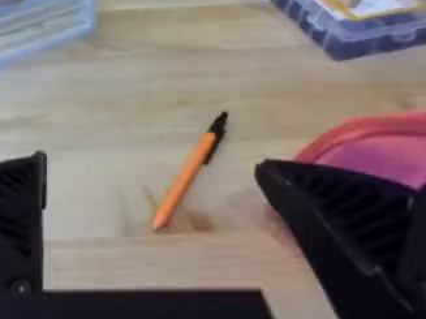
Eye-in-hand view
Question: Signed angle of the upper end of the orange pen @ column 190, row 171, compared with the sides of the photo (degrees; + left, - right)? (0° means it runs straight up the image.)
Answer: -33

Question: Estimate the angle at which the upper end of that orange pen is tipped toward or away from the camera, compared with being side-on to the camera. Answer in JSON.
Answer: {"direction": "away", "degrees": 38}

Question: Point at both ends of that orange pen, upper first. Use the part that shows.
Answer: column 228, row 113 and column 153, row 228

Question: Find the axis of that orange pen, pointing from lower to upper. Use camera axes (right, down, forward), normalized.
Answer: (0.40, -0.66, 0.63)

